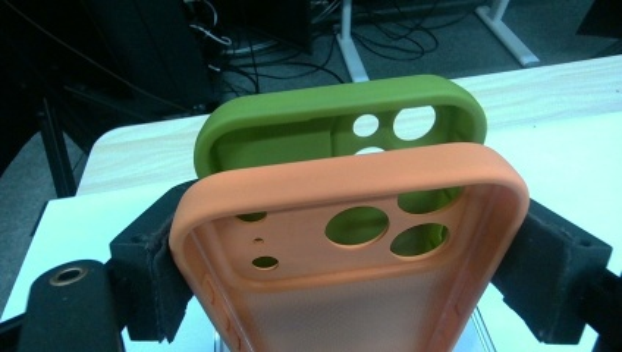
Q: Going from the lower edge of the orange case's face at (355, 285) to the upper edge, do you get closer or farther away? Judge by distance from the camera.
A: Closer.
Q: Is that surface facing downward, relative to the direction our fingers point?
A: Yes.
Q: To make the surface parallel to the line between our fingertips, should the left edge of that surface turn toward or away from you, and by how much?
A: Turn it 3° away from me.
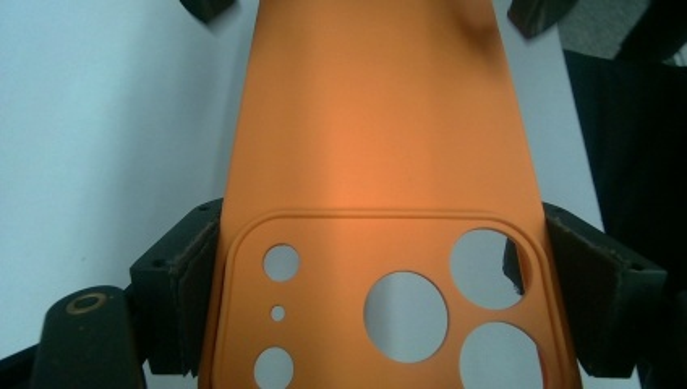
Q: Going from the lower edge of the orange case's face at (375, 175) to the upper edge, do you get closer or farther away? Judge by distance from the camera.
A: Farther away.
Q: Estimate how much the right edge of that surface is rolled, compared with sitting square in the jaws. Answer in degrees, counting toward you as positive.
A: 0
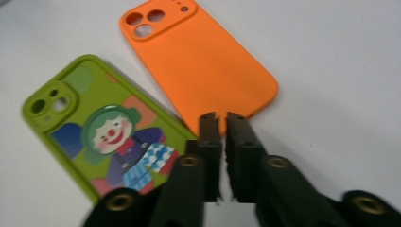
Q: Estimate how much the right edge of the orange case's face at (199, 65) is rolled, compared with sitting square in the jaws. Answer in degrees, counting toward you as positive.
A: 7
